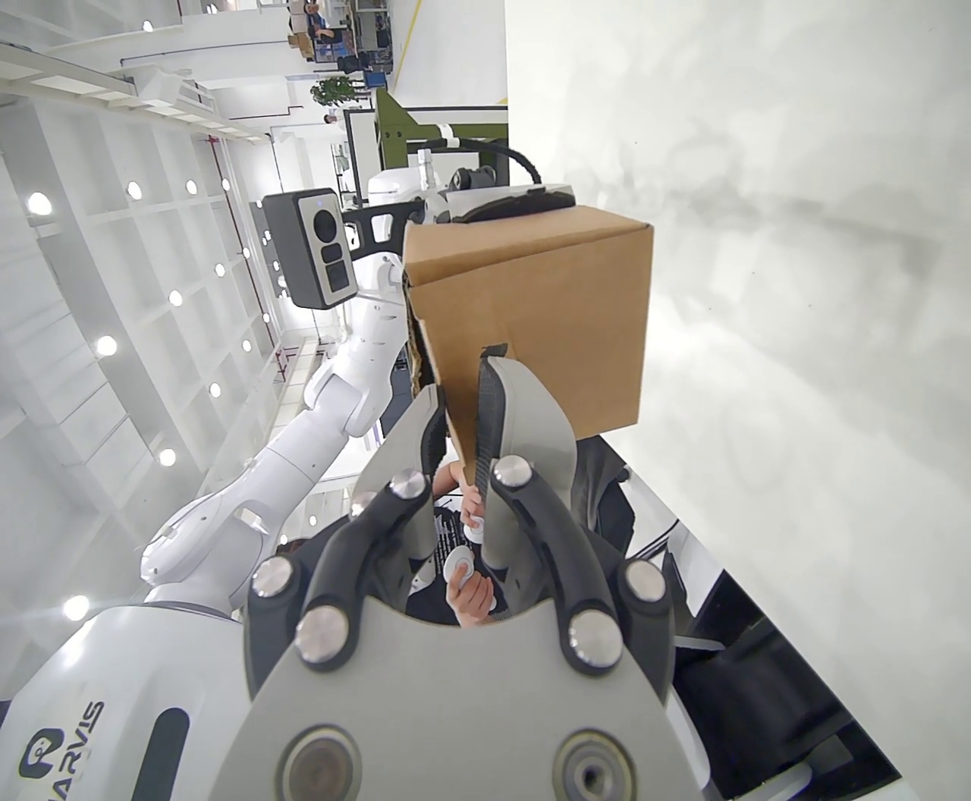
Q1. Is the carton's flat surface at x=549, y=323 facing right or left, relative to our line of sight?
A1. right

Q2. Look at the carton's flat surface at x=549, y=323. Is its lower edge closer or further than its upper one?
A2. further

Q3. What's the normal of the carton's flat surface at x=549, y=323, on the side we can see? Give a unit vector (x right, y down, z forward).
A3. x=0.18, y=0.49, z=-0.85

